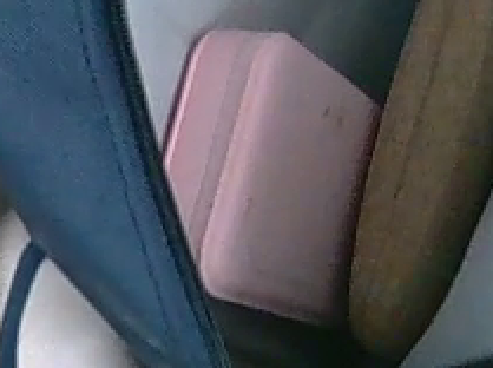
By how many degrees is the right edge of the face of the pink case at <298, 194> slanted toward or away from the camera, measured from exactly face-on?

62 degrees away

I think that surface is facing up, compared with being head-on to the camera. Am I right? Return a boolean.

false

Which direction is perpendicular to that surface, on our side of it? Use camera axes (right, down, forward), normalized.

[0.85, 0.14, -0.51]

